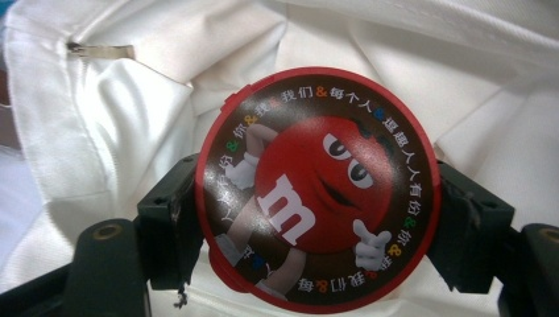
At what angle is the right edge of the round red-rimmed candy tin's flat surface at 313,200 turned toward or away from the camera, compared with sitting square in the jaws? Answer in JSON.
{"direction": "toward", "degrees": 2}
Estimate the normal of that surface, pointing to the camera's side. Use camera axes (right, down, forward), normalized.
(-0.02, -0.04, -1.00)
